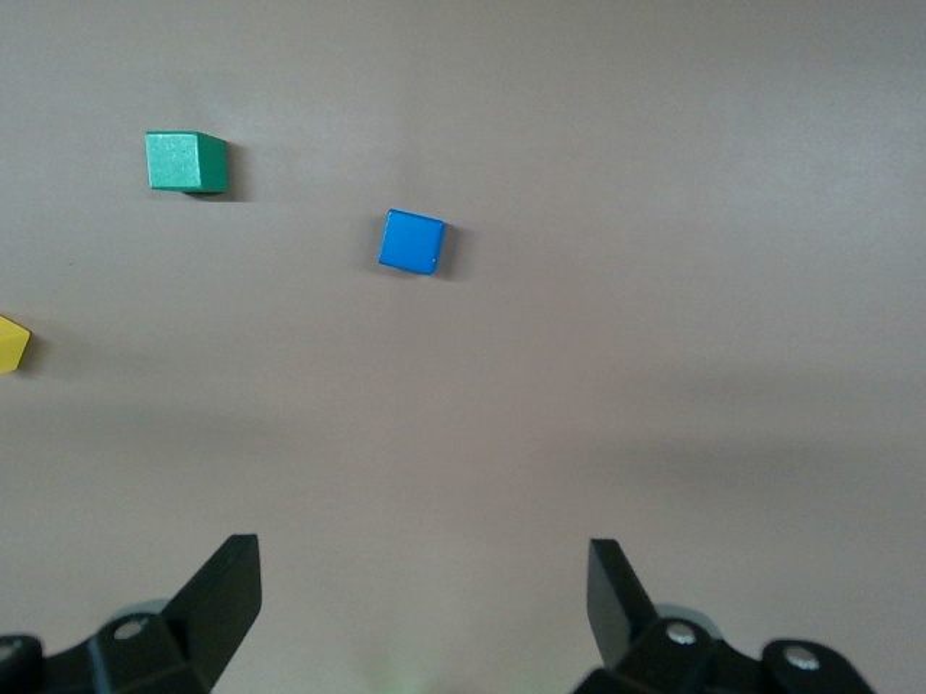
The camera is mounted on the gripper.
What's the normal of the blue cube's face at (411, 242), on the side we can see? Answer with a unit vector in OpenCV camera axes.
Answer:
x=-0.06, y=0.21, z=-0.98
